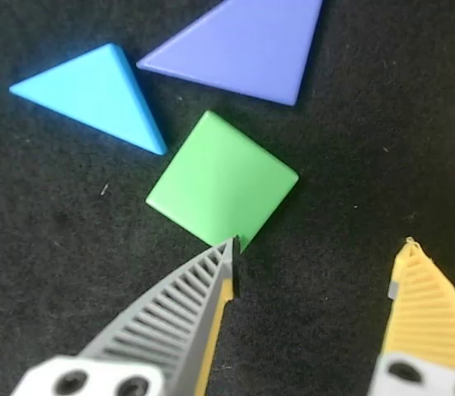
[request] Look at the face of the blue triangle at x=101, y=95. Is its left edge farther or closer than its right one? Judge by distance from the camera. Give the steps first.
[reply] Normal (right, down, forward): [-0.08, 0.33, -0.94]
Result: farther
